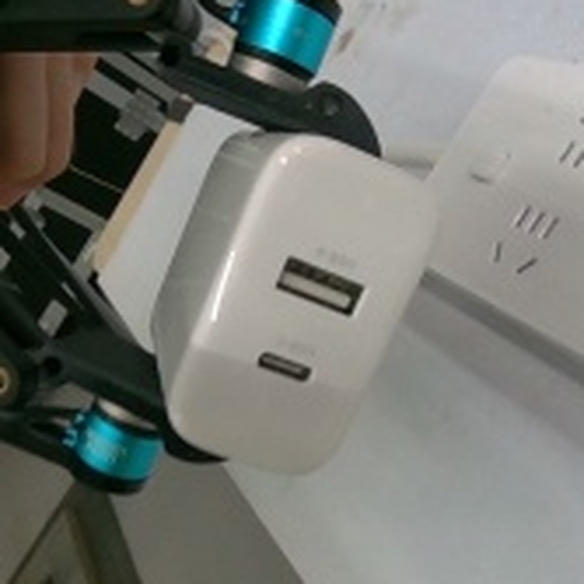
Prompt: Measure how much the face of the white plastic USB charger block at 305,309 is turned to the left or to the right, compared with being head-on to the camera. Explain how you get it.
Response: Normal (right, down, forward): (0.10, 0.19, -0.98)
Result: 7° to the right

